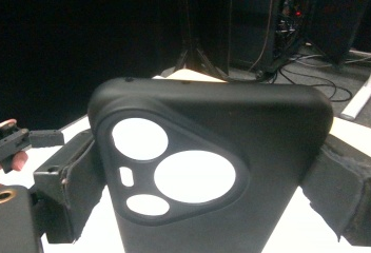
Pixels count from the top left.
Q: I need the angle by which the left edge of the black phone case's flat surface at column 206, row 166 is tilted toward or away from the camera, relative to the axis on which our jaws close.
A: Away by 1°
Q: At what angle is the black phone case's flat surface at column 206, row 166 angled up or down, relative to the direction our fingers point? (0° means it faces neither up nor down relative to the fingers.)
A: Down by 13°
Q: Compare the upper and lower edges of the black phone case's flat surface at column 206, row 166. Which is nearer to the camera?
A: Upper
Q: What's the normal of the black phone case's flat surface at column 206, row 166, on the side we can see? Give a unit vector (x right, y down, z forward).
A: (0.02, 0.50, -0.87)
